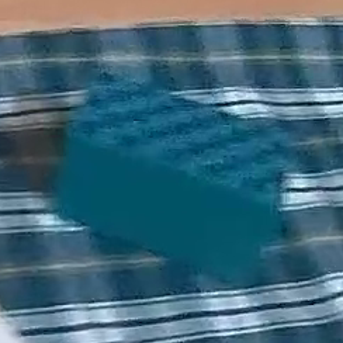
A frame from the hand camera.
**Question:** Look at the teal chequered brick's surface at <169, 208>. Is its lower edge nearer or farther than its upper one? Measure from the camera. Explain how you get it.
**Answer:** Normal (right, down, forward): [-0.16, 0.58, -0.80]
Result: farther

